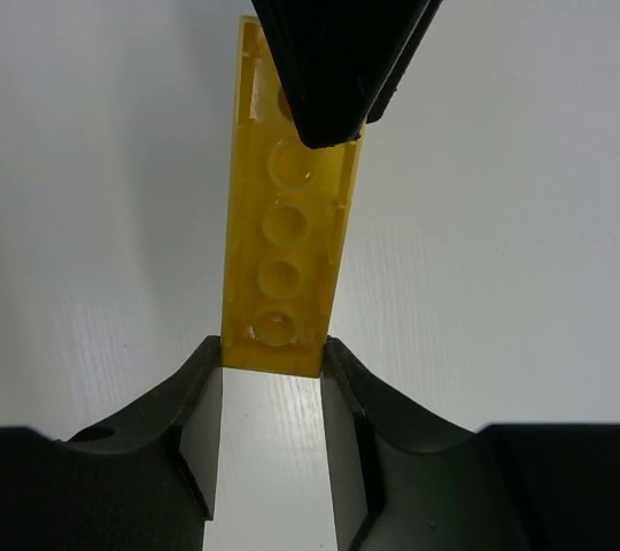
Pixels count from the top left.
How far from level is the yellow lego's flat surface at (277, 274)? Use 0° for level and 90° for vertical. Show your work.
Normal (right, down, forward): x=-0.05, y=0.39, z=-0.92
Up: x=0.13, y=0.10, z=-0.99
Result: 20 degrees
